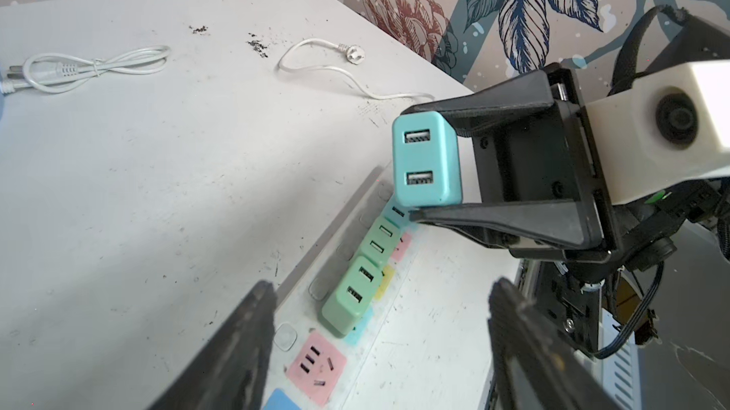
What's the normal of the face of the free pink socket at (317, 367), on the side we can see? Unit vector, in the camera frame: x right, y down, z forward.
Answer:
[0.28, -0.56, -0.78]
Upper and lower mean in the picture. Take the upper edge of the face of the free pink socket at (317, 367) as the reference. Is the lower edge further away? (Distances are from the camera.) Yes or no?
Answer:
no
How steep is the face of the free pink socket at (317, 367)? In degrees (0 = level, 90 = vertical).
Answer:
0°
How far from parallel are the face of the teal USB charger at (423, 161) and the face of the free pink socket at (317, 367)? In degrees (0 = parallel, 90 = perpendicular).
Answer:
50°
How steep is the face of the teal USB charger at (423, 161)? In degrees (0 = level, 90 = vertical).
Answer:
50°
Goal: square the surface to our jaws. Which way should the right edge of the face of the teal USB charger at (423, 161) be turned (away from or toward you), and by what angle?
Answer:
turn it 17° away from me
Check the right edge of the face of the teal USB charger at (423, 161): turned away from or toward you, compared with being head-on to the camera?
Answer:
toward me
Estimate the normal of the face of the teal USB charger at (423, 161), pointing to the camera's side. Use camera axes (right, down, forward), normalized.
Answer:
[-0.33, 0.00, -0.94]
